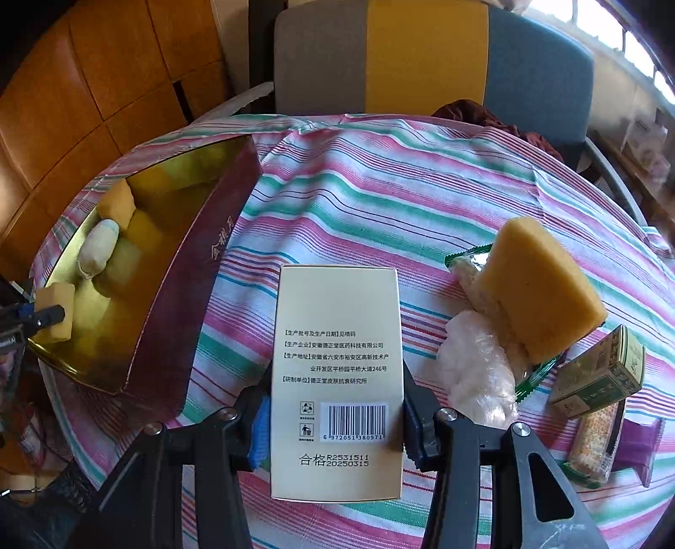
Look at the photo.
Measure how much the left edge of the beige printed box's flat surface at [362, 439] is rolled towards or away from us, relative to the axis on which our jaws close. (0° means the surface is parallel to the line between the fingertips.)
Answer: Away by 2 deg.
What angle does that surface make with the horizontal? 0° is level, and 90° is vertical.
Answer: 10 deg.
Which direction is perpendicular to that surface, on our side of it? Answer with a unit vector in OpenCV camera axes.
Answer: (-0.02, -0.45, -0.89)
